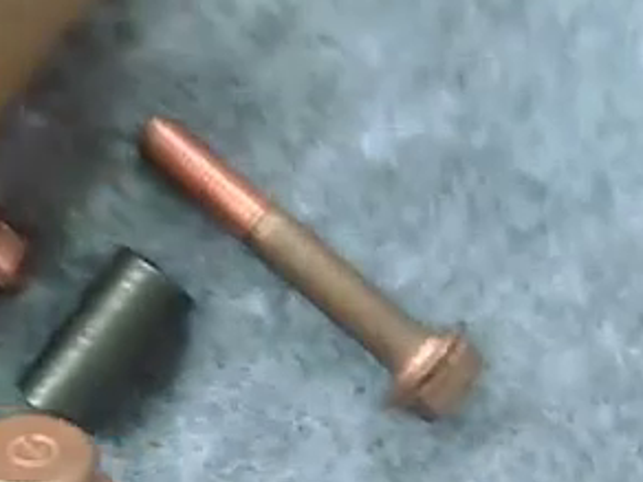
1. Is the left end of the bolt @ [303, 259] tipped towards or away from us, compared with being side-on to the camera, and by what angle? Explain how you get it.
Ends: left [146, 124]; right [466, 398]
Axis, right to left (right, down, forward): (-0.75, -0.66, 0.04)
Result: 2 deg away from us
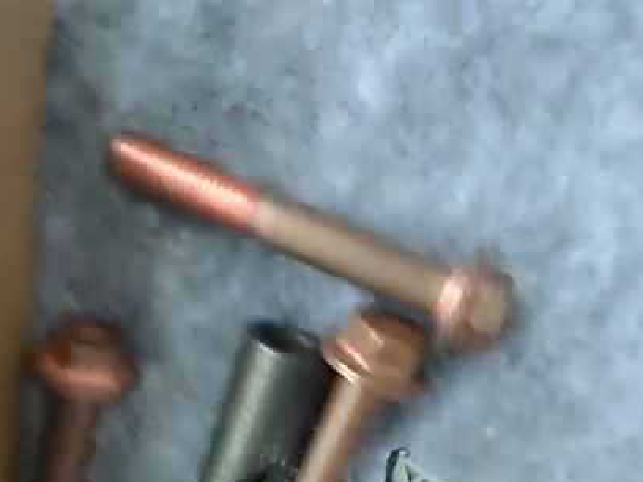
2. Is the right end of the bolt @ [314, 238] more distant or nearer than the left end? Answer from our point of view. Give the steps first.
Ends: right [507, 320]; left [110, 149]
Axis, left to right (right, down, forward): (0.91, 0.38, -0.17)
Result: nearer
